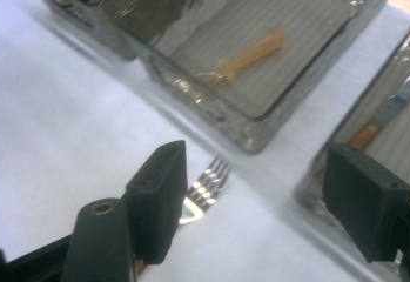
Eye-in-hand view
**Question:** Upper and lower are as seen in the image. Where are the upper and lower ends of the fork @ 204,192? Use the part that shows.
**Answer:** 224,160 and 183,225

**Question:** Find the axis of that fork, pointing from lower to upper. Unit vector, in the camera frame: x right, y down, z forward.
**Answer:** x=0.54, y=-0.80, z=0.25

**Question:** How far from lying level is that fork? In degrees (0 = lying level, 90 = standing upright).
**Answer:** 1 degree

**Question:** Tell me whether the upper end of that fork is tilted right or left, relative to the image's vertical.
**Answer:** right

